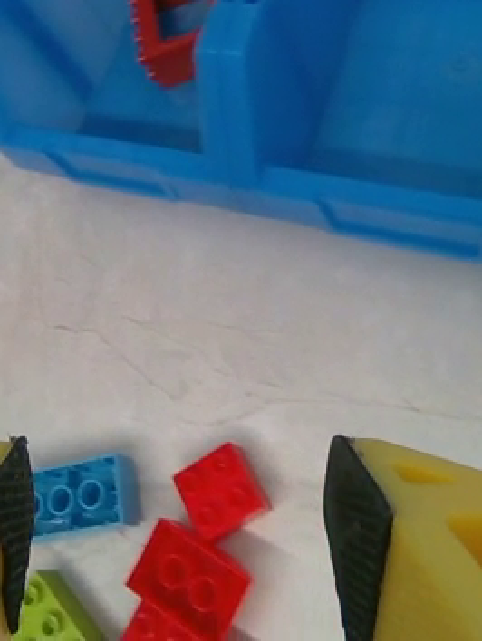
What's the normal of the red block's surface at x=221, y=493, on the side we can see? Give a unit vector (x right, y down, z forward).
(-0.26, -0.26, -0.93)

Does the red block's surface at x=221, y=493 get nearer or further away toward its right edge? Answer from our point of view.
nearer

